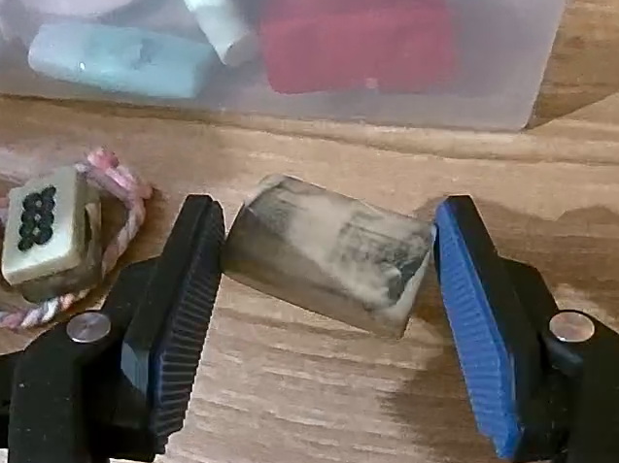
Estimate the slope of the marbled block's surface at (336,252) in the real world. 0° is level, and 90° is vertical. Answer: 6 degrees
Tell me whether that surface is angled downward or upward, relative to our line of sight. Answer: upward
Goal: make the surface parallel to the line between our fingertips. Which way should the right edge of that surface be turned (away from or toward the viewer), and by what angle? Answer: turn it away from the viewer by 1 degree
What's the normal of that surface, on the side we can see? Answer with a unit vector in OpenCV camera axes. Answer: (-0.04, -0.40, -0.91)
